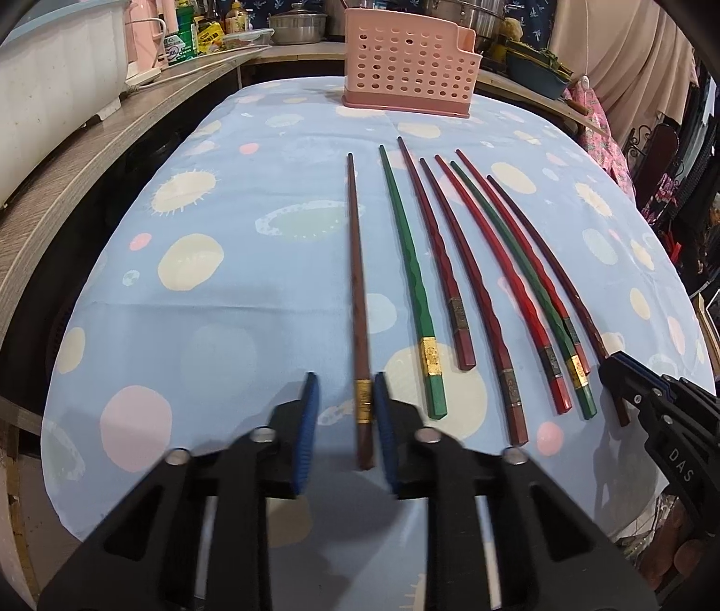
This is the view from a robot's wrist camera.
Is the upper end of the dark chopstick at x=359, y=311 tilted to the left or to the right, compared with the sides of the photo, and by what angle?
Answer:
3° left.
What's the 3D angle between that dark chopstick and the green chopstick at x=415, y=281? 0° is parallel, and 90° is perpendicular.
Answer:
1°.
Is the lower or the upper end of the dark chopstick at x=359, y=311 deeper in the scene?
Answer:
Upper.
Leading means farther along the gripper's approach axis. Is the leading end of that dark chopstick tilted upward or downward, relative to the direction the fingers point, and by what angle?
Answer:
43° up.
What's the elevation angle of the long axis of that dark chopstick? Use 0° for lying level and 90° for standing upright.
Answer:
0°.
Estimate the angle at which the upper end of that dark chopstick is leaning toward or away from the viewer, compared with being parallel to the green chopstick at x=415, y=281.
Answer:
1° toward.
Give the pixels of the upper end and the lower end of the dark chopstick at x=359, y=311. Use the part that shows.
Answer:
x=349, y=153 and x=365, y=469
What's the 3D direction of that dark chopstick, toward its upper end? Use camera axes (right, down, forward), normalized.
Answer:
(-0.04, -0.85, 0.52)
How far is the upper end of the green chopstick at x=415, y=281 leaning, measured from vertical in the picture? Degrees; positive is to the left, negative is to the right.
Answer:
12
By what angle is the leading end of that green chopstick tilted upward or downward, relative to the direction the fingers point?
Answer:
42° up.
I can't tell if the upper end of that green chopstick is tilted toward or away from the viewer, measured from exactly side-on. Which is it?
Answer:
Away.
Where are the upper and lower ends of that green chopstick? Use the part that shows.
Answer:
x=380, y=145 and x=438, y=419
